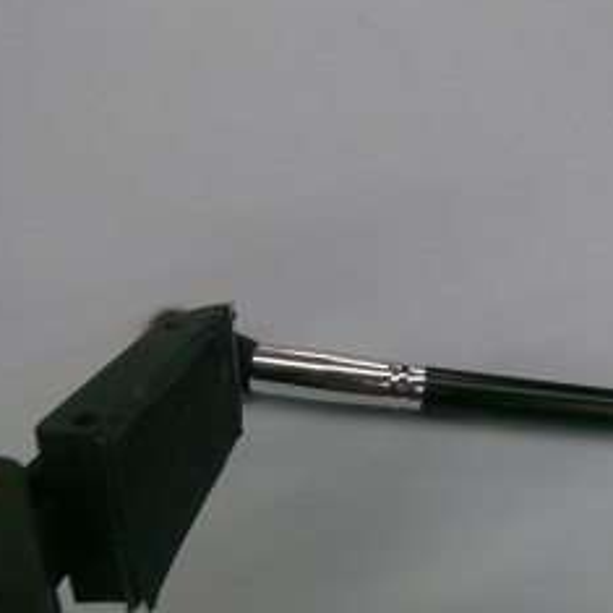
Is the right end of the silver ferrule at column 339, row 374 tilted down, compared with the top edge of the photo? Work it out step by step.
Ends: right column 424, row 387; left column 252, row 361
Result: yes
